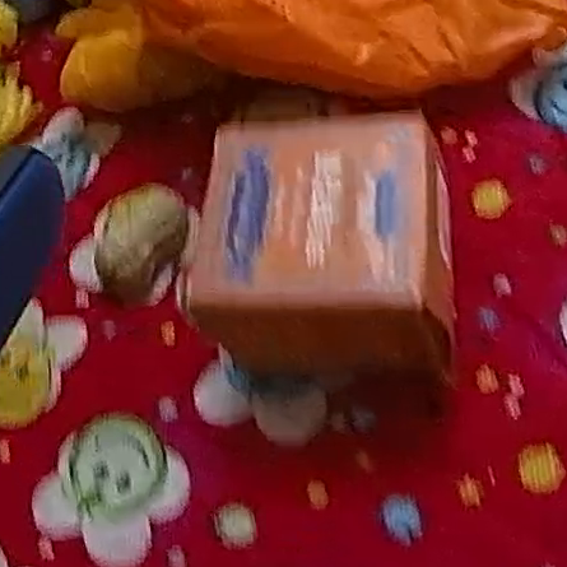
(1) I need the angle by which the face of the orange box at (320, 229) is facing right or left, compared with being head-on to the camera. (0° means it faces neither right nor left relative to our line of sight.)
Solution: left by 15°
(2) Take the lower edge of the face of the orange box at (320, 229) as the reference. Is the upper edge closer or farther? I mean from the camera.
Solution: farther
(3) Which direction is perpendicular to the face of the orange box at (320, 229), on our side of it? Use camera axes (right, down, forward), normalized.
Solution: x=-0.27, y=-0.42, z=-0.87
